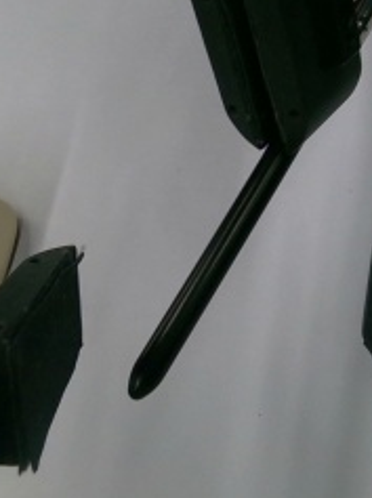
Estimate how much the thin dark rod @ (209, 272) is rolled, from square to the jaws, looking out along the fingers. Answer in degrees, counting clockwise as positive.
35
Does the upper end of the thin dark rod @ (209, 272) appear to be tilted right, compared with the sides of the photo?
yes
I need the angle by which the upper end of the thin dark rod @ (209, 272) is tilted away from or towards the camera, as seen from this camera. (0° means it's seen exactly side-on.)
away by 10°
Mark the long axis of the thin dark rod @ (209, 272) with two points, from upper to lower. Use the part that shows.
(283, 147) and (133, 398)
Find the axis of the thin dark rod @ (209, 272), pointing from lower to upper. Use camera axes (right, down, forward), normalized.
x=0.51, y=-0.84, z=0.18
